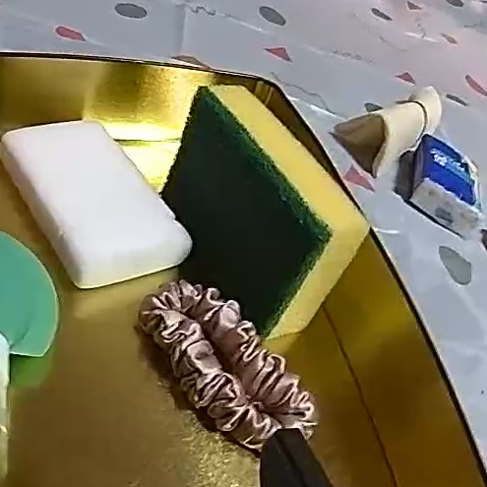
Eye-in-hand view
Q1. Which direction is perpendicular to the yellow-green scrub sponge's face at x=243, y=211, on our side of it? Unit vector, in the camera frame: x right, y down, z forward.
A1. [-0.76, 0.06, -0.65]

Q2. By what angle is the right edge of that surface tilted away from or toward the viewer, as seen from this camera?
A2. 49° toward.

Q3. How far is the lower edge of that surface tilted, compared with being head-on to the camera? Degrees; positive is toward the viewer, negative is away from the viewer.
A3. -3

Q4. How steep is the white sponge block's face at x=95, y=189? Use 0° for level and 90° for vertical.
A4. 2°.

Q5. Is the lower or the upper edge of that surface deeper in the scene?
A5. Upper.

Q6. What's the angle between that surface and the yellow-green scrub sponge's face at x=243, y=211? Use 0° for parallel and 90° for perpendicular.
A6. 83°.

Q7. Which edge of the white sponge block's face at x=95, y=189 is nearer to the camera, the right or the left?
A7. Left.

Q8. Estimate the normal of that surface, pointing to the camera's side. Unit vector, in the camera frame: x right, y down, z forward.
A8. [0.36, -0.66, -0.66]

